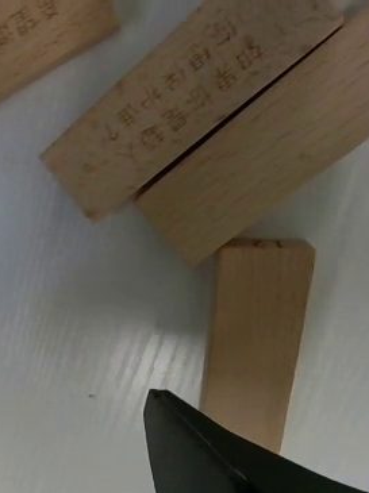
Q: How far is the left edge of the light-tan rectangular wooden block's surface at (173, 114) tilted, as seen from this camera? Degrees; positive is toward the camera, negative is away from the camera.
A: -1
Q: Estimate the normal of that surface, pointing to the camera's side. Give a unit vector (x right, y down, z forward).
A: x=0.00, y=0.23, z=-0.97
